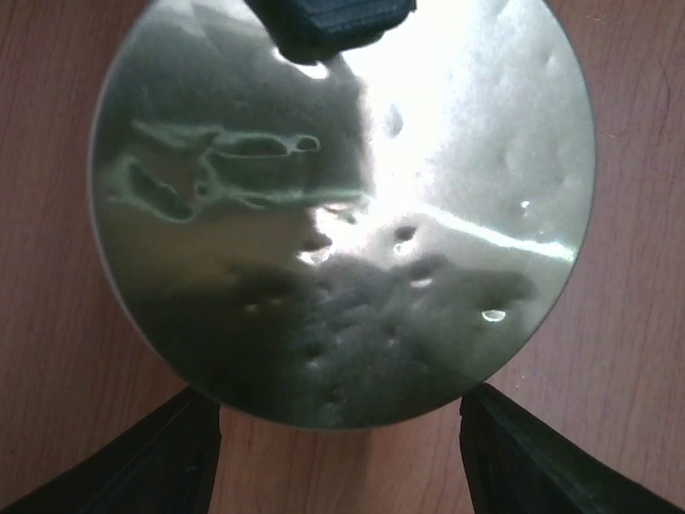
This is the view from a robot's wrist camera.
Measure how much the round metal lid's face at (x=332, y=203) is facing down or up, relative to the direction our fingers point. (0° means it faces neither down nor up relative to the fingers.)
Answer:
18° up
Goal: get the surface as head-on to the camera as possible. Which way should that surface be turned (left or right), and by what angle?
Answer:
Turn it 5° left
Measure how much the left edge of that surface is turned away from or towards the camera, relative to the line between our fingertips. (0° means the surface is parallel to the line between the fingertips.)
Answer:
6° towards the camera
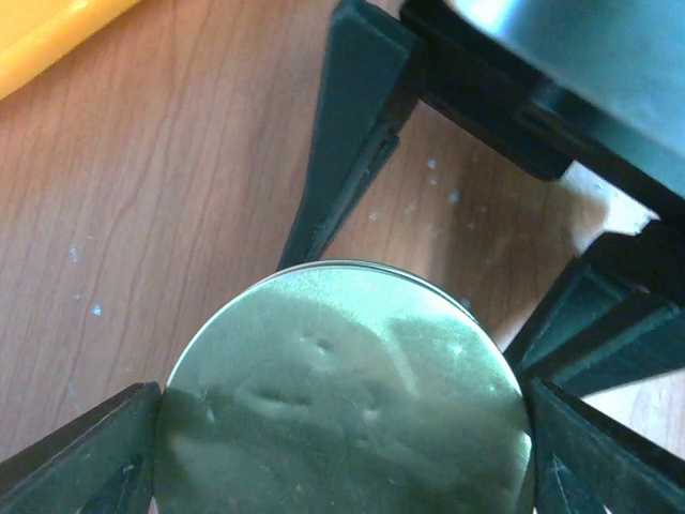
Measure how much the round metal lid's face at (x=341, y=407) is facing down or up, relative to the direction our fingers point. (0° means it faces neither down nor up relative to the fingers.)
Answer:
31° up
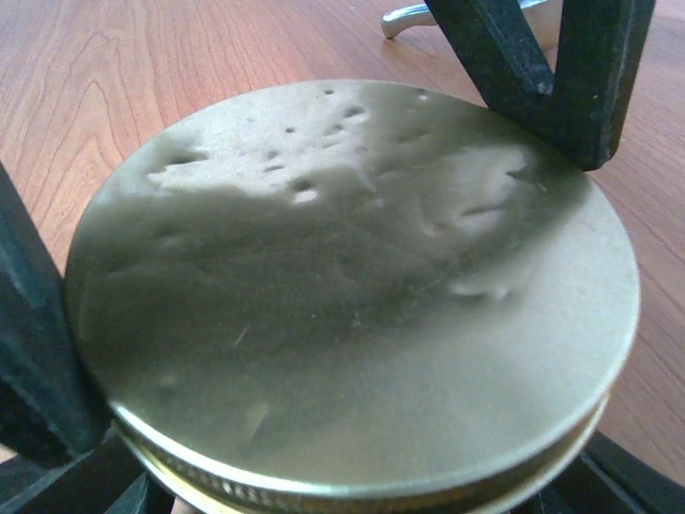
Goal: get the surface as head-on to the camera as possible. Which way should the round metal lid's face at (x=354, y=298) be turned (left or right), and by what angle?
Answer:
Turn it 1° right
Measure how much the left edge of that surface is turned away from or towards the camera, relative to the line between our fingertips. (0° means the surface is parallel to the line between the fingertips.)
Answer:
1° away from the camera
